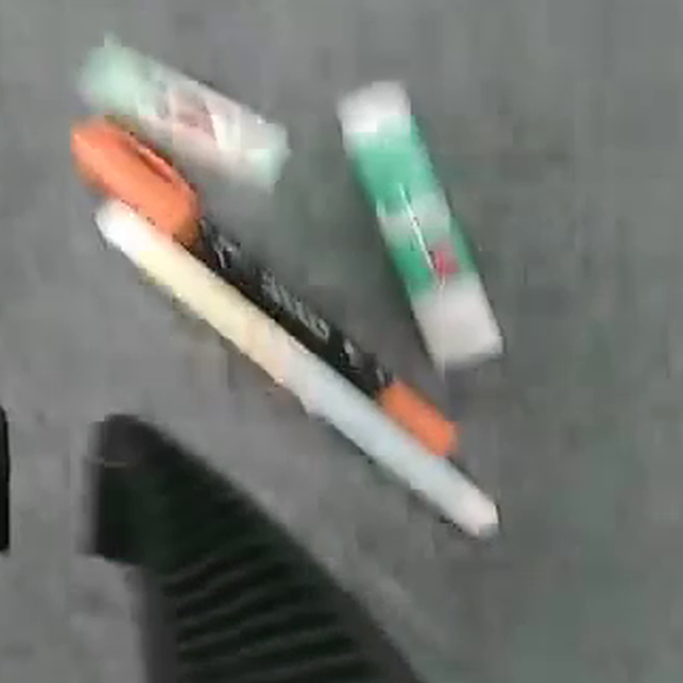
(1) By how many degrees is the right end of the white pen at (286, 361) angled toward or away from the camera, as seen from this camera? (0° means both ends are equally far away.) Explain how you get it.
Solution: Ends: right (494, 531); left (100, 209)
Axis, left to right (right, down, forward): x=0.75, y=0.63, z=0.20
Result: 11° away.
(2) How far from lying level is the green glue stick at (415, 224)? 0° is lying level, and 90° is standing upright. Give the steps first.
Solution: Ends: lower (476, 362); upper (357, 90)
Axis, upper to lower (right, down, forward): x=0.37, y=0.93, z=0.02
Up: x=0.34, y=-0.09, z=-0.93
Result: 2°.
